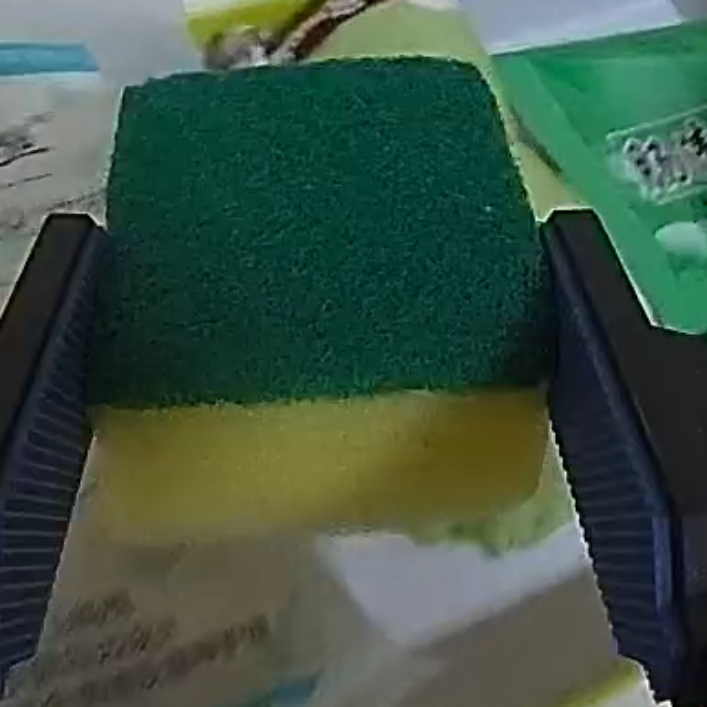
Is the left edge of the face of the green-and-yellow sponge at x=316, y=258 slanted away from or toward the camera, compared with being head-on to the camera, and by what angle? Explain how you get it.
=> Normal (right, down, forward): (-0.02, -0.55, -0.84)
Result: 3° away.
